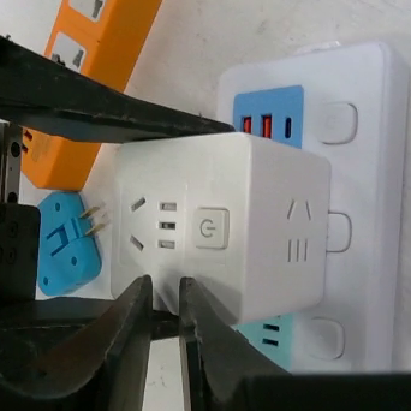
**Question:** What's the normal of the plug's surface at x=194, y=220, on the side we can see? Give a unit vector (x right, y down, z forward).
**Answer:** (-0.56, -0.03, -0.83)

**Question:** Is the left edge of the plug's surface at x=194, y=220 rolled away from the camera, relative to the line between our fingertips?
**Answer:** Yes.

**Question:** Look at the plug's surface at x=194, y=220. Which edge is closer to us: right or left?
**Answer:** Right.

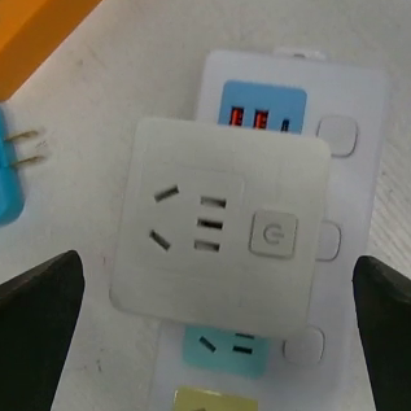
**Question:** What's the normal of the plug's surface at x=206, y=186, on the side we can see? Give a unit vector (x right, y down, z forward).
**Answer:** (-0.20, -0.05, -0.98)

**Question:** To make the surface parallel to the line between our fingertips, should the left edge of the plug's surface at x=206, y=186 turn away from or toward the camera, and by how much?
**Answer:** Turn it 8° toward the camera.

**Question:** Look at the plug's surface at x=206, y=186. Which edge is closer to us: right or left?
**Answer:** Right.

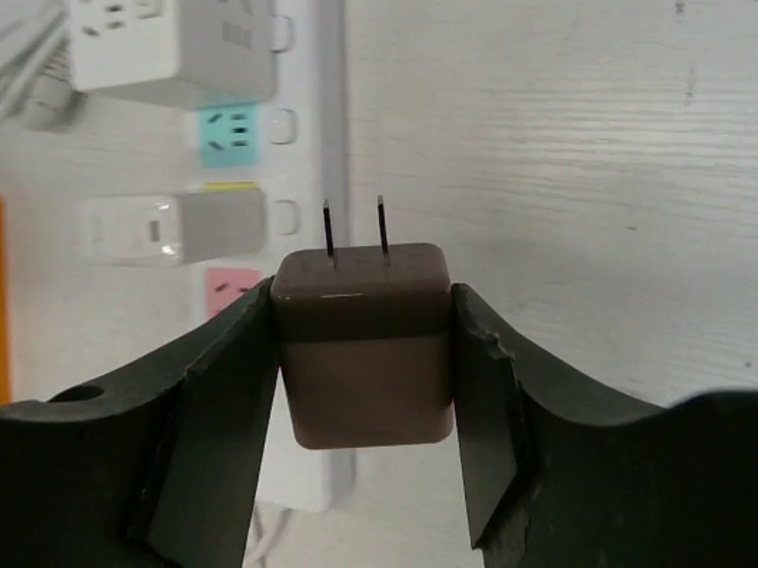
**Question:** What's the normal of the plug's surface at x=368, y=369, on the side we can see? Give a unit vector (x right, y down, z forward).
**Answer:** (-0.03, 0.46, -0.89)

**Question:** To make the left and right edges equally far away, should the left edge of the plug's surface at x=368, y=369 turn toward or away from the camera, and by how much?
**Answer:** Turn it 3° toward the camera.

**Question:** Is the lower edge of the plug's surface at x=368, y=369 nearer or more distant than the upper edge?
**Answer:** More distant.

